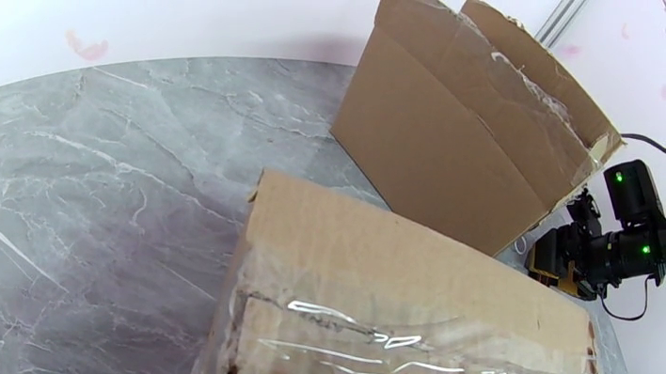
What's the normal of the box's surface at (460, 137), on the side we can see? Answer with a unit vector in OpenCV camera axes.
(-0.78, 0.31, -0.54)
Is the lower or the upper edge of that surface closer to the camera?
the upper edge
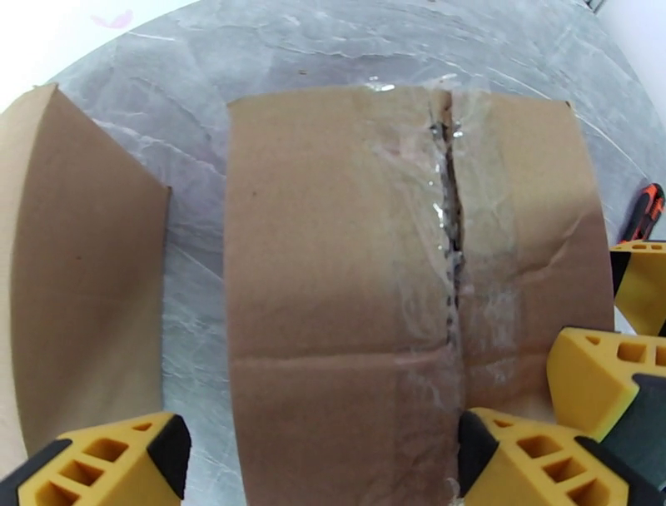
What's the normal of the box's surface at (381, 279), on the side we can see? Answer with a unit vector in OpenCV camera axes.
(-0.02, -0.15, -0.99)
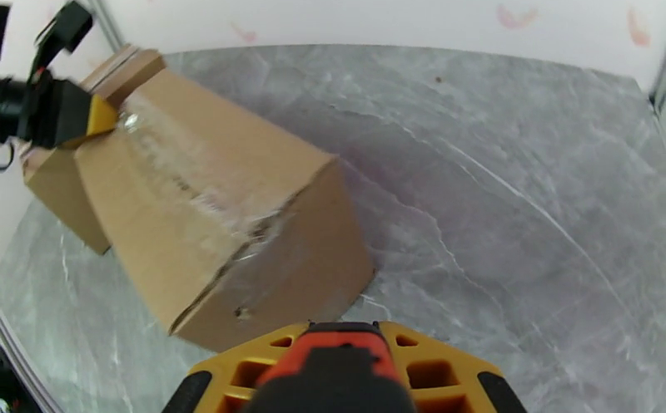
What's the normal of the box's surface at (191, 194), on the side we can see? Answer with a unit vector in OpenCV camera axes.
(-0.20, -0.51, -0.84)
